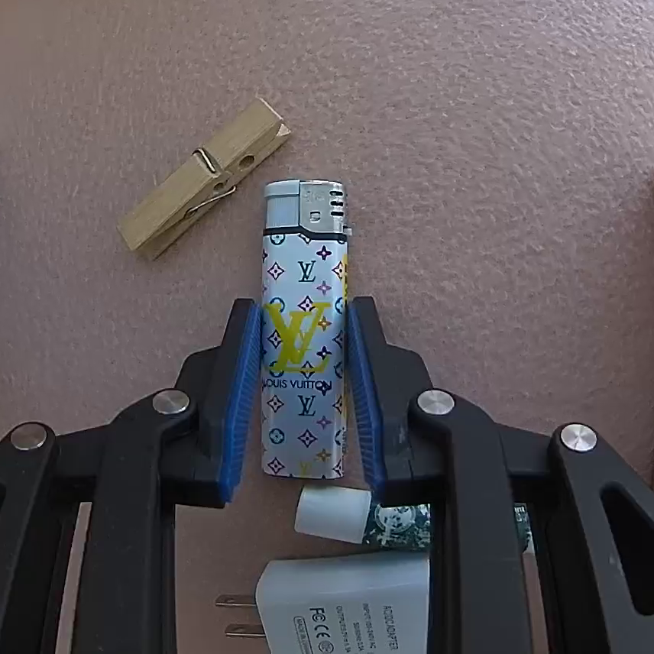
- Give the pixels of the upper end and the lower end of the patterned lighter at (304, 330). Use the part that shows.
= (307, 180) and (301, 479)
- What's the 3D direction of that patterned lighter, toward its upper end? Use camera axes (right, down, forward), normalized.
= [0.02, -1.00, -0.04]
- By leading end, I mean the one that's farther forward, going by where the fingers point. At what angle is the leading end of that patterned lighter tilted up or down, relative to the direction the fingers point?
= 61 deg up
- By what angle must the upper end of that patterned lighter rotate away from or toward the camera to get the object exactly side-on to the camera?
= Turn it 3 deg away from the camera
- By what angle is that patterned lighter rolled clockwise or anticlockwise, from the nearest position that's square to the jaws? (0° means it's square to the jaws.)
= 1 deg clockwise
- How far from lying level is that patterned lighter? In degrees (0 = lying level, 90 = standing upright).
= 2 deg
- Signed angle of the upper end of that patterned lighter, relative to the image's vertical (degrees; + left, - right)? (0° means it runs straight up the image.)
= -1
